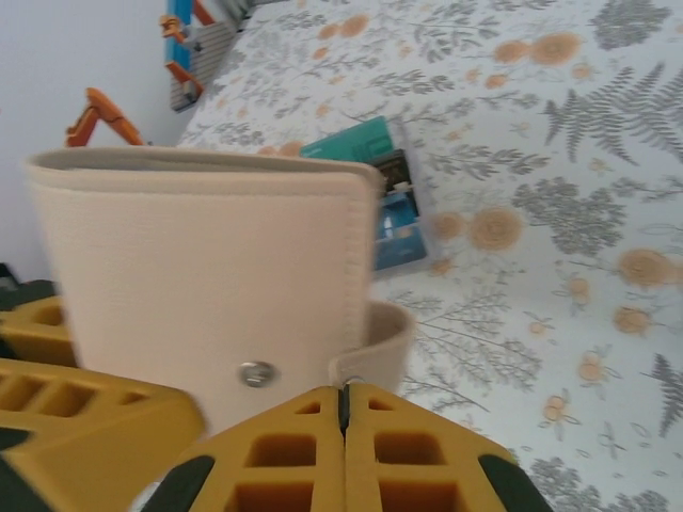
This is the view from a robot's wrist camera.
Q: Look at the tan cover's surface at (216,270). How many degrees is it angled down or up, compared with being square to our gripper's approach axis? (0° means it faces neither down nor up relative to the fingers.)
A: 3 degrees down
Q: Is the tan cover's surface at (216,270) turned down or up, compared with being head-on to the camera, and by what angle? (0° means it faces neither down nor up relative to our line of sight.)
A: 33 degrees down
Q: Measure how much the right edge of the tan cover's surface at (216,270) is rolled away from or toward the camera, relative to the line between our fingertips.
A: 5 degrees toward
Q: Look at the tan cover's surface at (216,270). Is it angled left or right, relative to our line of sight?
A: Left
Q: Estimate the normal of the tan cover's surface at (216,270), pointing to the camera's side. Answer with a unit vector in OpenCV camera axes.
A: (-0.09, 0.49, -0.87)
